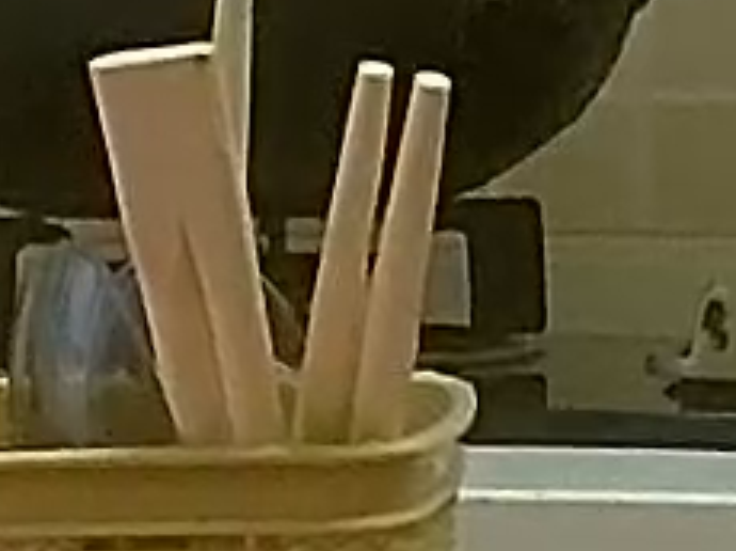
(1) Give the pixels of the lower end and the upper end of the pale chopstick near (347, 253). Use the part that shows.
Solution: (319, 444) and (375, 62)
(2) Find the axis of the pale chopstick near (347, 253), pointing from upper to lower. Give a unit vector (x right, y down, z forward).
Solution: (-0.14, 0.91, 0.38)
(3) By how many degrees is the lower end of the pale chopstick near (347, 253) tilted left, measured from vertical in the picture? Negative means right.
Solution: 8
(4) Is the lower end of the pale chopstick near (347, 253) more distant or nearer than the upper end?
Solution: more distant
